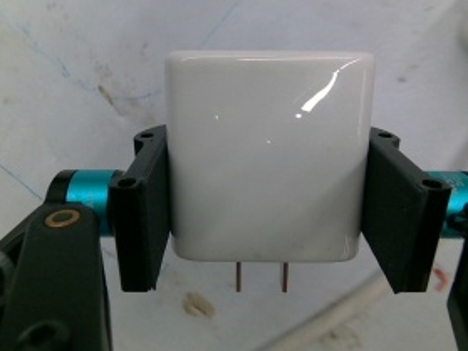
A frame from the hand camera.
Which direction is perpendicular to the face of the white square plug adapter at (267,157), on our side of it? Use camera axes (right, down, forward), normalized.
[0.00, 0.29, -0.96]
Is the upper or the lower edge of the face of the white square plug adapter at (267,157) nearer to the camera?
upper
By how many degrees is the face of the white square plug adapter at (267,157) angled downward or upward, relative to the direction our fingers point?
5 degrees up
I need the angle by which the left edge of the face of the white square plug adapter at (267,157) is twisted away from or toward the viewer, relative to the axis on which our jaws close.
1 degree away
